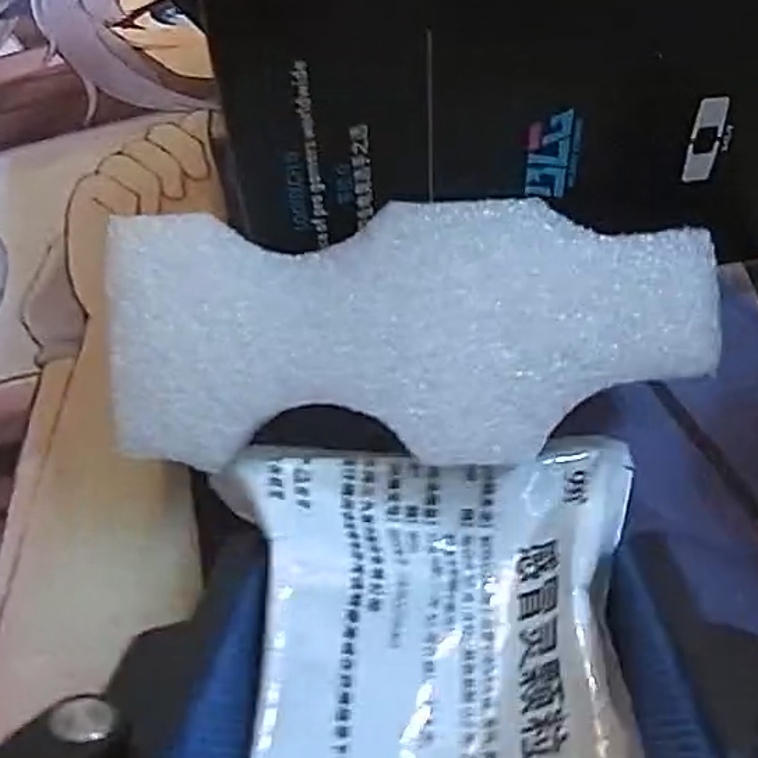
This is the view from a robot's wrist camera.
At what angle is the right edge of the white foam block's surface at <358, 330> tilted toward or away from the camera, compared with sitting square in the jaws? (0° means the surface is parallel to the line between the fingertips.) away from the camera by 4 deg
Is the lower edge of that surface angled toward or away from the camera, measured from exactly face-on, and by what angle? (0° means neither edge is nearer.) toward the camera by 12 deg
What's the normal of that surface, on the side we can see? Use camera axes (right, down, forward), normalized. x=0.01, y=-0.15, z=-0.99
